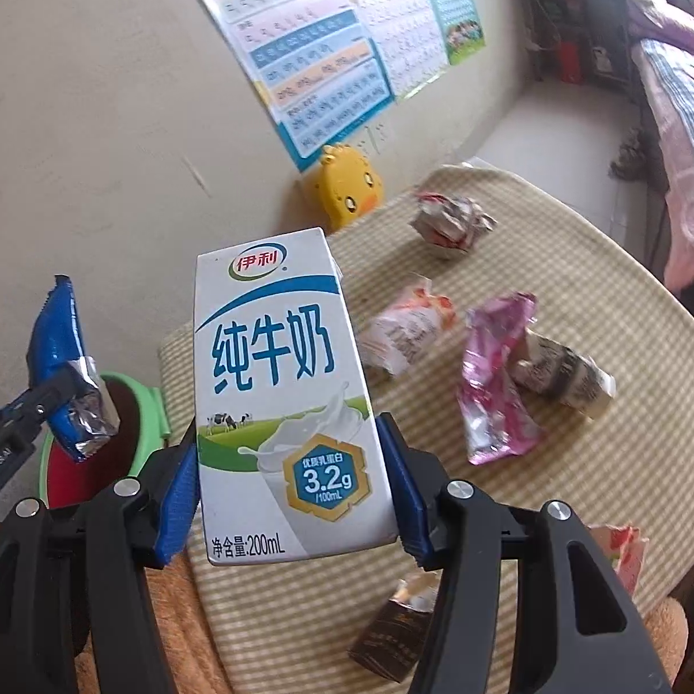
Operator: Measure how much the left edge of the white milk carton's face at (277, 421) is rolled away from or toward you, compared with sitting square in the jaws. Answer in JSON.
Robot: {"direction": "away", "degrees": 8}
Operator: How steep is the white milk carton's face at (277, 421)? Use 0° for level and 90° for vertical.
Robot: 17°
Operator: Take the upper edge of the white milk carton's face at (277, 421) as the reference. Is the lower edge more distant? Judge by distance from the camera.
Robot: No
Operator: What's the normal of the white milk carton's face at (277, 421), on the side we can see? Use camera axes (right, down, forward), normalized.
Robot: [-0.01, -0.46, -0.89]
